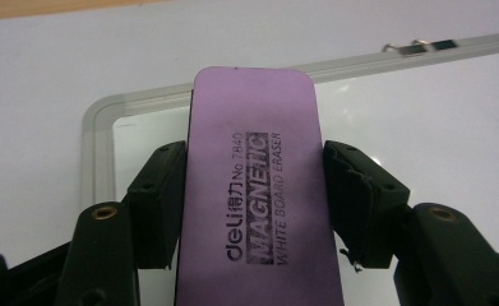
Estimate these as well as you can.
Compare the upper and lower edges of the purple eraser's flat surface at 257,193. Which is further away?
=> the upper edge
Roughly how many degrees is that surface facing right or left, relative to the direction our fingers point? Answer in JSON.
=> {"direction": "right", "degrees": 3}
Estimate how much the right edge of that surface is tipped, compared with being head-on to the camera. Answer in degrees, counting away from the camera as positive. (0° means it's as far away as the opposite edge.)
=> 8
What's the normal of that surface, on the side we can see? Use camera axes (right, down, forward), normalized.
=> (0.11, -0.43, -0.90)
